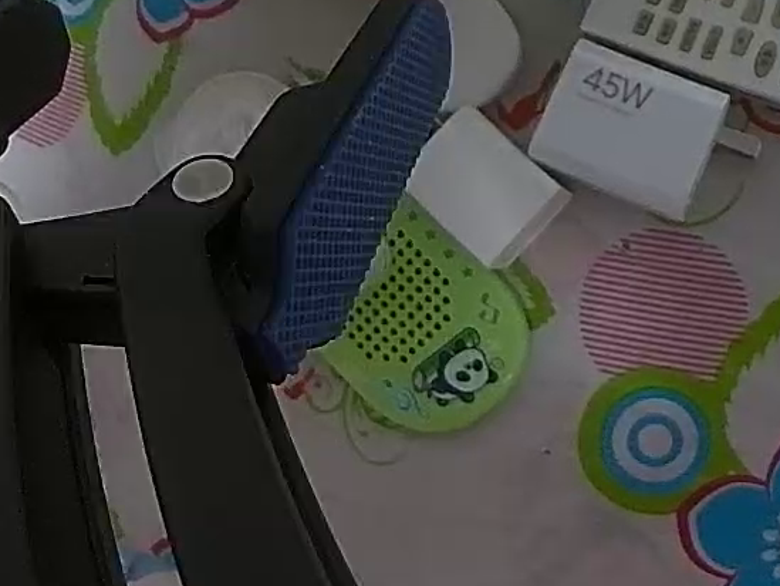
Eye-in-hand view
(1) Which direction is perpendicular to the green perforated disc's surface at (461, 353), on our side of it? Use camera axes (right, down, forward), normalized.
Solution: (-0.38, 0.03, -0.92)
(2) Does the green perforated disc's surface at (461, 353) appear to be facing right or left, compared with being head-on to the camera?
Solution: Left.
